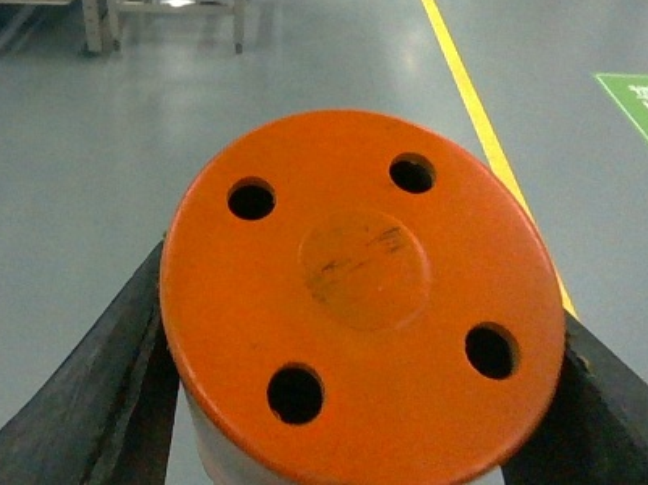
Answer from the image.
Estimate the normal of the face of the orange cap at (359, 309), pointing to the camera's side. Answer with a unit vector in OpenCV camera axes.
[0.11, -0.27, -0.96]
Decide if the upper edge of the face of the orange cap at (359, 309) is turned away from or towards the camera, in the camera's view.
away
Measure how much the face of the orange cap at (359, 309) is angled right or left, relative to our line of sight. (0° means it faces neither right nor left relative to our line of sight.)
9° right
